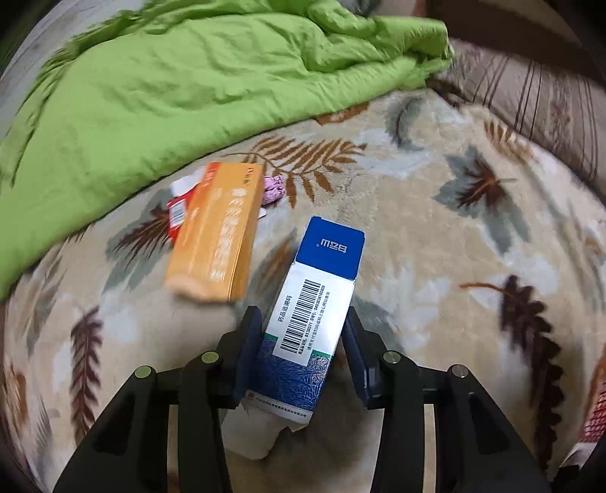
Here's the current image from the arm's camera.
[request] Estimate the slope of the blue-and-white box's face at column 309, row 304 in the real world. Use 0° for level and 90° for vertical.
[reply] 15°.
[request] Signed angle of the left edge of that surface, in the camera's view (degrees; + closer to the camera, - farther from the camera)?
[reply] 4
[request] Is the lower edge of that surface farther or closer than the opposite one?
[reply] Closer.
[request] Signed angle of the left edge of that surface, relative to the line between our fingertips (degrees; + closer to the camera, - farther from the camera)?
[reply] 2
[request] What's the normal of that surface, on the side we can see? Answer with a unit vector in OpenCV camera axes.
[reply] (0.05, -0.43, -0.90)
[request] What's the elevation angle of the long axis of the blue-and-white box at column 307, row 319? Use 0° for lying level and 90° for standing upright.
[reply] 7°.
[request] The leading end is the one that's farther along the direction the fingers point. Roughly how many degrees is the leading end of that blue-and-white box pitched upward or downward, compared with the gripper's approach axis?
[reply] Upward by 50°.
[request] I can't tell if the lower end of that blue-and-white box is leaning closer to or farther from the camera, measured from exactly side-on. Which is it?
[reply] Closer to the camera.
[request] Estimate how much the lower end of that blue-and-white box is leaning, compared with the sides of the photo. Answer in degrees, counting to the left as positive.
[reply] 18
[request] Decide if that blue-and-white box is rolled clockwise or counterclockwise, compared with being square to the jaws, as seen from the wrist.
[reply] Clockwise.
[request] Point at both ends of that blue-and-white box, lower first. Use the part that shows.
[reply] column 274, row 415 and column 336, row 222
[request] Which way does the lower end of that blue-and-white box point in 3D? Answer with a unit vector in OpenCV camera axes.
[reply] (-0.30, 0.85, -0.43)
